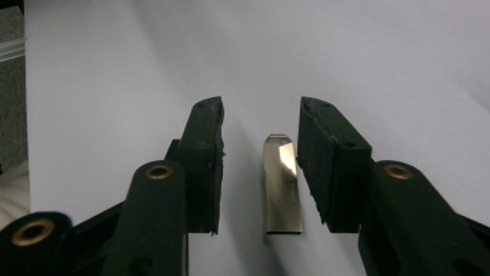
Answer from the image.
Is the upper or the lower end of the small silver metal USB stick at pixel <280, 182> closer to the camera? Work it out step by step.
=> Ends: upper <277, 134>; lower <283, 234>
Axis, lower to upper (right, down, forward): (0.01, -0.86, 0.52)
Result: lower
